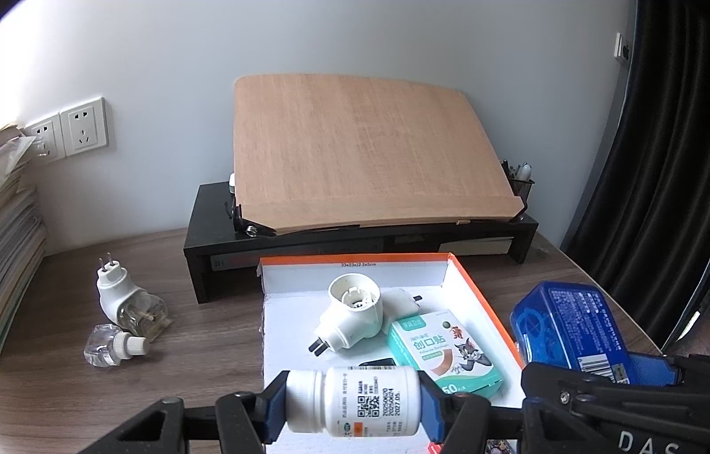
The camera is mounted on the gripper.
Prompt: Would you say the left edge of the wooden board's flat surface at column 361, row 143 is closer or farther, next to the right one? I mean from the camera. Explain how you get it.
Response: Normal (right, down, forward): [0.24, -0.45, -0.86]
Result: Closer

